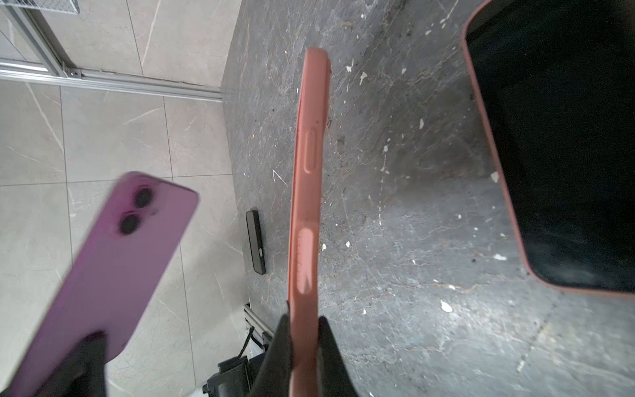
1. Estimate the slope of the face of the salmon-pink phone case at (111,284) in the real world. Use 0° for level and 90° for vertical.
60°
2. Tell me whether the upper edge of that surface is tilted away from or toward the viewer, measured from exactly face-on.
toward the viewer
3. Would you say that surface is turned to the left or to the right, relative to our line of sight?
to the right
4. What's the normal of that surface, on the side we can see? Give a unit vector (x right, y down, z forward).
x=0.86, y=0.39, z=-0.32
